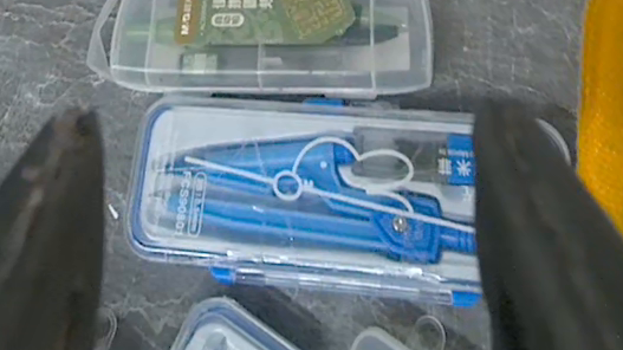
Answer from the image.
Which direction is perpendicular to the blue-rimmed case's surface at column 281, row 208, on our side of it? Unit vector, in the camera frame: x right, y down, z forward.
[-0.13, -0.11, -0.99]
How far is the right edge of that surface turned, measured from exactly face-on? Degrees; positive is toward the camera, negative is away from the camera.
9
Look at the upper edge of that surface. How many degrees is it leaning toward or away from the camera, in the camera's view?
away from the camera by 5°
